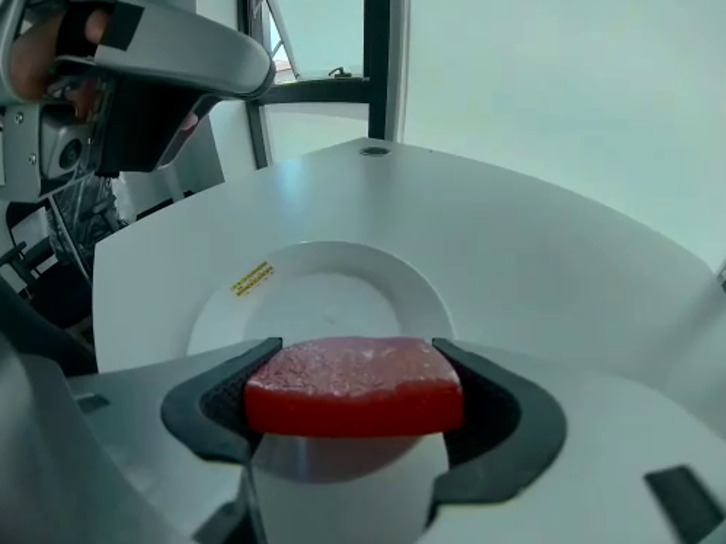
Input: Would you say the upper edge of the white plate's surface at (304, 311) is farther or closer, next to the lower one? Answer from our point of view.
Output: farther
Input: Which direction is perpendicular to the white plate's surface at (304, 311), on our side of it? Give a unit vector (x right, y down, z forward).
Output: x=0.04, y=-0.68, z=-0.73
